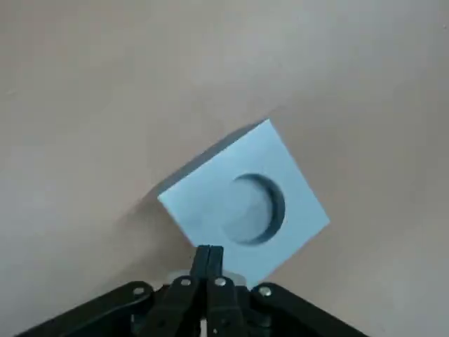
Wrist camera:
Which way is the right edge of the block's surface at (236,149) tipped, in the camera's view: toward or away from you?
away

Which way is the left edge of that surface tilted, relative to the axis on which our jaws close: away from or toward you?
toward

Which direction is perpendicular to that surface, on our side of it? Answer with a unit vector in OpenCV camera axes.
x=0.24, y=0.02, z=-0.97

